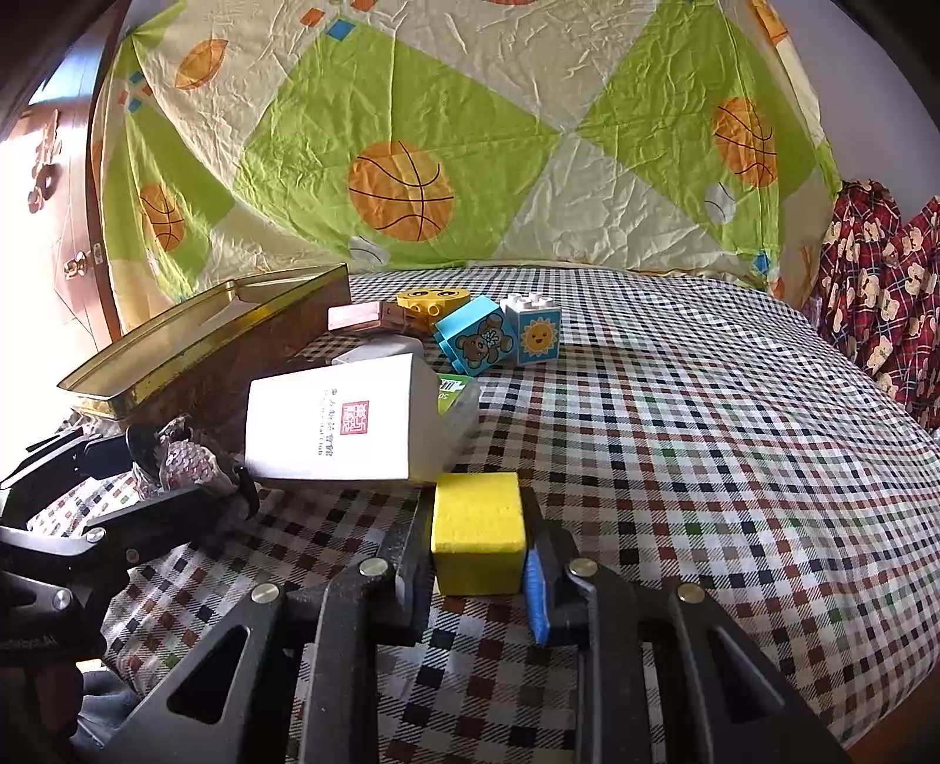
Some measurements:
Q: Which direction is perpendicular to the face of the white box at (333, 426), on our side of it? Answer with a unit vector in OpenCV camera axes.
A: [-0.22, -0.37, -0.90]
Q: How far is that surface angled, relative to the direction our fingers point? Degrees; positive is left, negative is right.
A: 15
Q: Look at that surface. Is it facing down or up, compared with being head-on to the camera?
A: Up.
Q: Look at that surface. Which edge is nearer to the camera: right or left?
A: Right.
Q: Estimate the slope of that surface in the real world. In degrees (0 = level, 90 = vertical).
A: 40 degrees.
